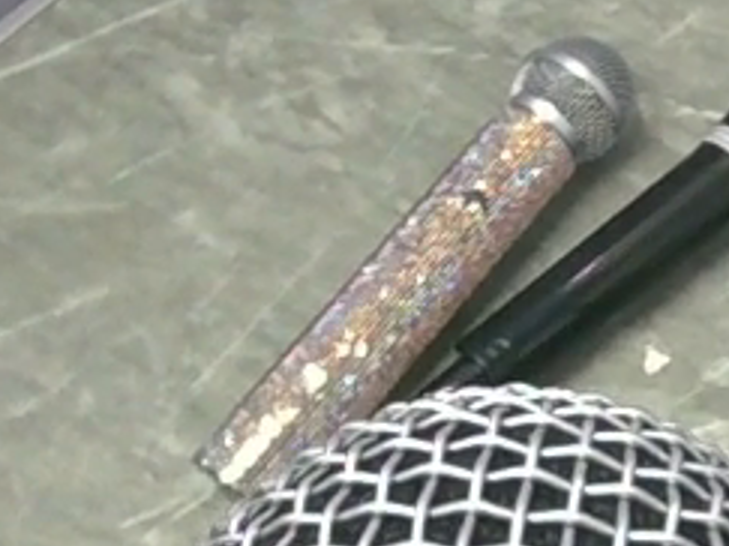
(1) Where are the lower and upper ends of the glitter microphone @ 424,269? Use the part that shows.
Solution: 227,490 and 617,53
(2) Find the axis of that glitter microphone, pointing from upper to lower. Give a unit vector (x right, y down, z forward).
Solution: x=-0.65, y=0.72, z=-0.22
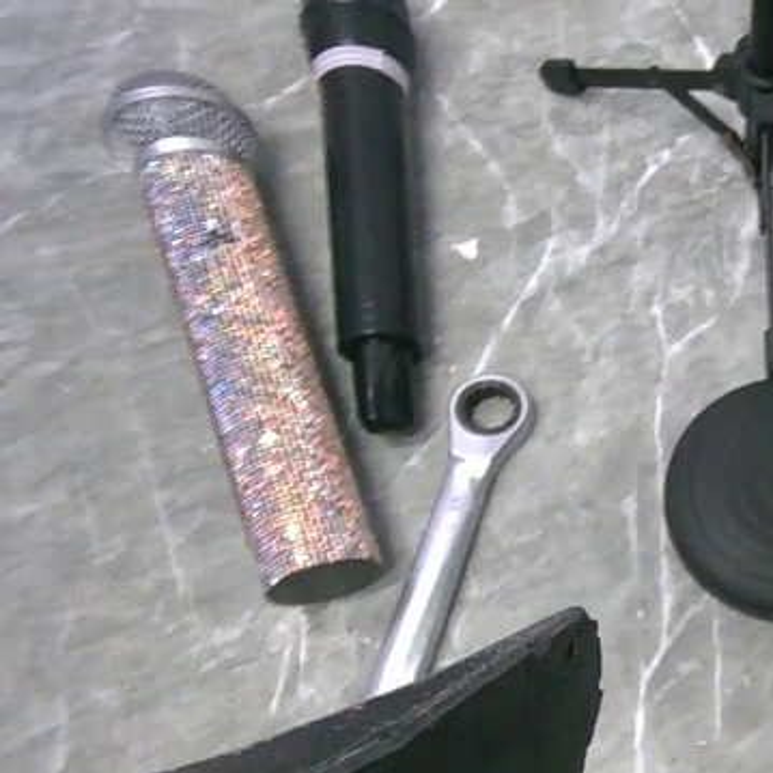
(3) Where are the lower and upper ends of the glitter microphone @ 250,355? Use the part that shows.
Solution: 328,598 and 157,72
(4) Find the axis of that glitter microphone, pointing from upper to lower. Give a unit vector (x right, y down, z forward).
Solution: x=0.24, y=0.83, z=-0.50
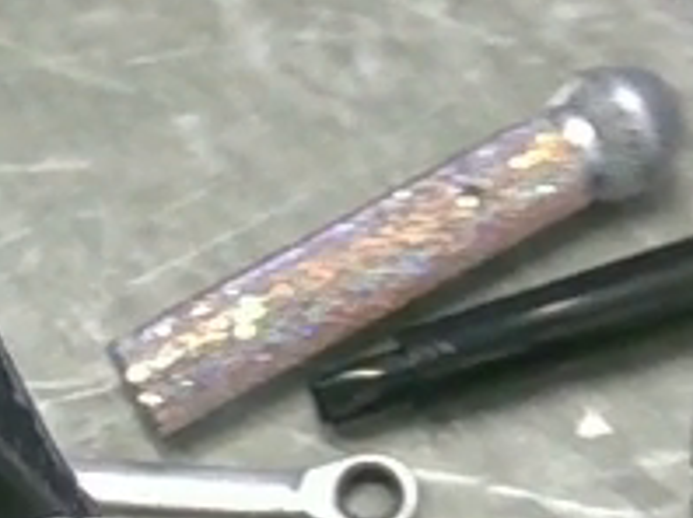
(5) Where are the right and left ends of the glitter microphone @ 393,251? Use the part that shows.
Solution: 677,96 and 127,396
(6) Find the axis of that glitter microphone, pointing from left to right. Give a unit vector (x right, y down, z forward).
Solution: x=0.85, y=-0.46, z=0.25
